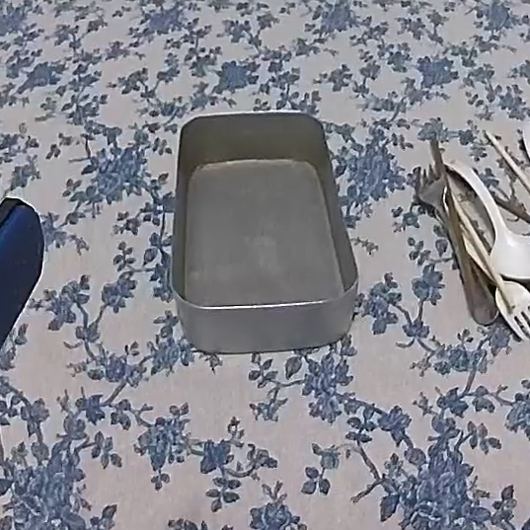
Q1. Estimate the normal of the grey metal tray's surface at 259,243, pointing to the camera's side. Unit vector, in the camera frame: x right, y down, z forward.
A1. x=-0.01, y=-0.64, z=-0.77

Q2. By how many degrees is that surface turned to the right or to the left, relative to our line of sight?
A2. to the left by 1 degree

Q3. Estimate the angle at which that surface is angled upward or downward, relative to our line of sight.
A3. upward by 42 degrees

